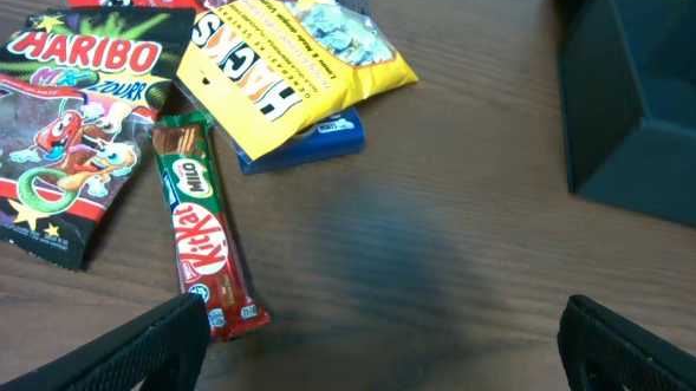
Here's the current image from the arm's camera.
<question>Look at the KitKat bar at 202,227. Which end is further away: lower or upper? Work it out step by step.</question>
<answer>Ends: lower 231,339; upper 174,115
Axis, upper to lower (right, down, forward): [0.38, 0.82, -0.43]
Result: upper</answer>
